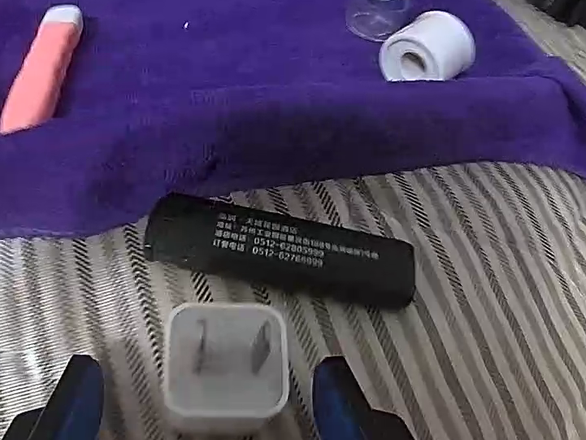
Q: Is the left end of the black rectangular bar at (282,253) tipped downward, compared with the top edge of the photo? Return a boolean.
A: False
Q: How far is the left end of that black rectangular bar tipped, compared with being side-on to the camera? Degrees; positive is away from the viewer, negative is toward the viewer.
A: -7
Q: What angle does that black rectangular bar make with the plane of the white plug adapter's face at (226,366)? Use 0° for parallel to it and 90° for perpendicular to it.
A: 0 degrees
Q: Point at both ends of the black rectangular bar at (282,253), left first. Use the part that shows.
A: (146,223) and (418,283)
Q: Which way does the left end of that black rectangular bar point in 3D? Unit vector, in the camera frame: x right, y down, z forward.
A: [-0.97, -0.22, -0.12]
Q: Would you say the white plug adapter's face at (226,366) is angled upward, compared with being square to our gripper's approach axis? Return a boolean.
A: True
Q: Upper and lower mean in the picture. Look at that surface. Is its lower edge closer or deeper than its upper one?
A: Closer
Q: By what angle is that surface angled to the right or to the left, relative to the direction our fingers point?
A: 5 degrees right
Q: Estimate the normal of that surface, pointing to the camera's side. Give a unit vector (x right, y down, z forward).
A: [0.22, -0.52, -0.83]
